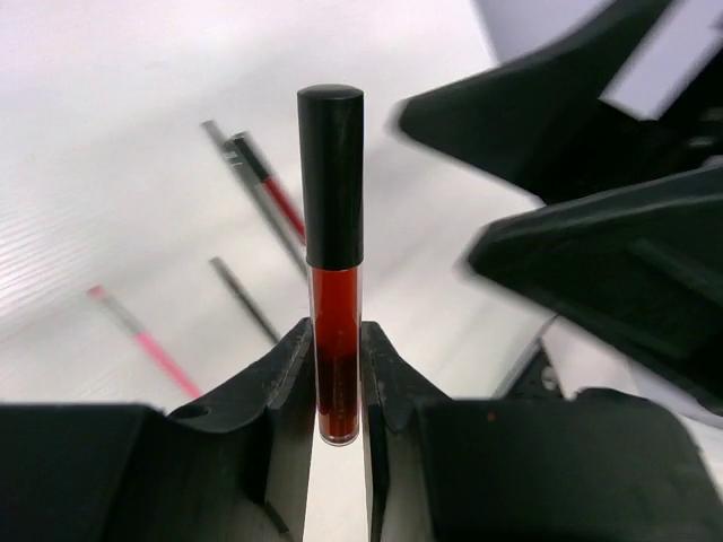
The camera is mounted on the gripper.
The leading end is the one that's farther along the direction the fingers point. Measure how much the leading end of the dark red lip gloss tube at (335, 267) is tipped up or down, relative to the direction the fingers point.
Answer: 72 degrees up.
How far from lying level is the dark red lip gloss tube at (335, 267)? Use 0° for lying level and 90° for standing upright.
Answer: 29 degrees.
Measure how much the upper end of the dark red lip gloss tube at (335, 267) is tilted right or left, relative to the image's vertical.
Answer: 1 degree left.
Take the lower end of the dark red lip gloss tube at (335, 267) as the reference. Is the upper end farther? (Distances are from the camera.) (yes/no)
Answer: No.
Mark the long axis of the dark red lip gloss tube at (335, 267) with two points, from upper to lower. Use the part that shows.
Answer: (332, 85) and (338, 445)
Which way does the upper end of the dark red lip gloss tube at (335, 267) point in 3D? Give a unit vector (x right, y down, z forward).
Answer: [0.02, -0.85, -0.53]
